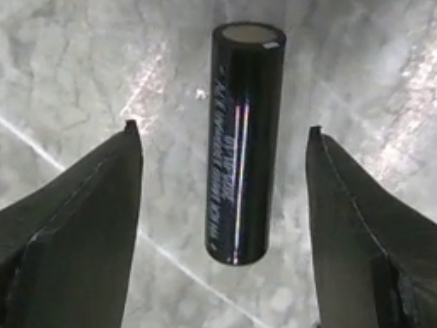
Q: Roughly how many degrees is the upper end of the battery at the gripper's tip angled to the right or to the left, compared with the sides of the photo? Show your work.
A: Ends: upper (x=248, y=22); lower (x=236, y=265)
Result: 3° right.
